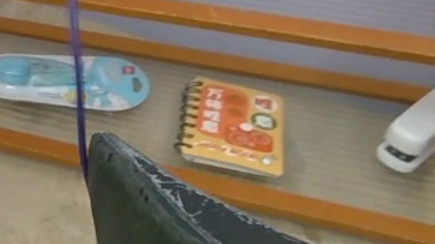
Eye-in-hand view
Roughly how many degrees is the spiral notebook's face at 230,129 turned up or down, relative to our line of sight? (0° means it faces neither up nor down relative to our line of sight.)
Up by 48°.
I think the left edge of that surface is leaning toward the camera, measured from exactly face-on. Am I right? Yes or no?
Yes.
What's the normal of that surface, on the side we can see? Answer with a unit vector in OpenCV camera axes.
[0.21, -0.73, -0.66]
